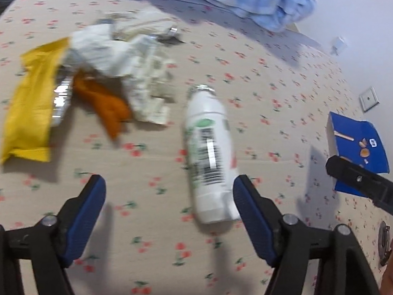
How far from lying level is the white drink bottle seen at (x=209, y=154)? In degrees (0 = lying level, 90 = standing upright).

1°

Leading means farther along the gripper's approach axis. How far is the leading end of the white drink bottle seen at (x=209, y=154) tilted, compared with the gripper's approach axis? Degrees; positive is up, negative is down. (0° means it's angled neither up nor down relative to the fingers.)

46

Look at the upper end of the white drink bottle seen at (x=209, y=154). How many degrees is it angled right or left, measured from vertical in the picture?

4° left

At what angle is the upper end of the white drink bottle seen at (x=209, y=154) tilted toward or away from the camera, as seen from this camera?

22° away from the camera

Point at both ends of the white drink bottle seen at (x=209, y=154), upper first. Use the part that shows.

(x=202, y=84) and (x=212, y=223)

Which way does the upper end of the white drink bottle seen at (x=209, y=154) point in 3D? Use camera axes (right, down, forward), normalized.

[-0.05, -0.93, 0.37]

